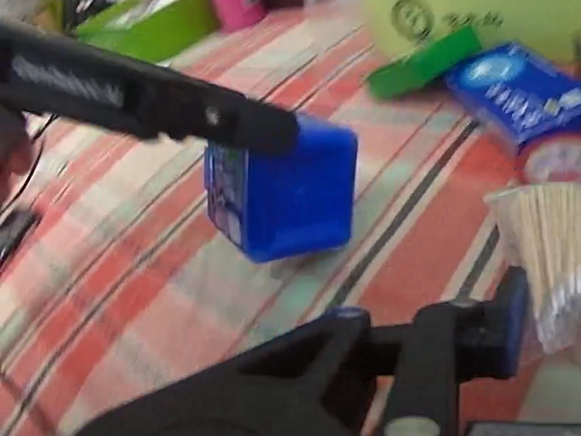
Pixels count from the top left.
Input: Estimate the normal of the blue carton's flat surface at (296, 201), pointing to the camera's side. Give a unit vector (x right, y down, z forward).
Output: [0.45, 0.36, -0.82]
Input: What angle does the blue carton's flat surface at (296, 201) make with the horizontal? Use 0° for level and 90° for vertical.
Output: 90 degrees
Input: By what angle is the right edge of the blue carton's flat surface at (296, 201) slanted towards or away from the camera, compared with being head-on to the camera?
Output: 29 degrees away
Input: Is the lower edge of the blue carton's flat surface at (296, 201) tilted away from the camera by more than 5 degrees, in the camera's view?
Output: yes
